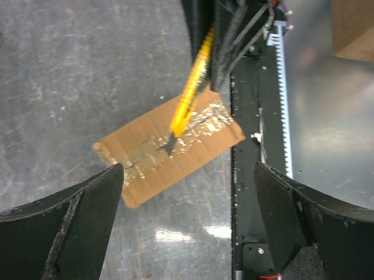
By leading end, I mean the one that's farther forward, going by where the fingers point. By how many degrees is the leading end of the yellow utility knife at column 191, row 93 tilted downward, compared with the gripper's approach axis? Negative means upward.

-48

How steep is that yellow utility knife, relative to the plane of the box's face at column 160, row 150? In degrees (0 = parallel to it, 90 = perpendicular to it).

19°

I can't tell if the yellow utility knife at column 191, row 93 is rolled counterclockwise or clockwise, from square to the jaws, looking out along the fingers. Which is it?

Clockwise

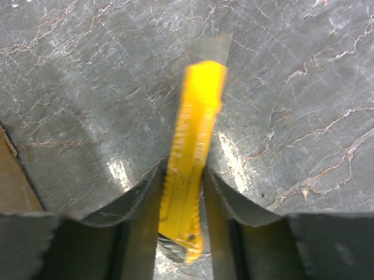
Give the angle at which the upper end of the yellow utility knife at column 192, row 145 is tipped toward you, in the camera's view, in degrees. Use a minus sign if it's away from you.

2

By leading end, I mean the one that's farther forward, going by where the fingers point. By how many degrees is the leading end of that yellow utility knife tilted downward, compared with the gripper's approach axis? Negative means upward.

-41

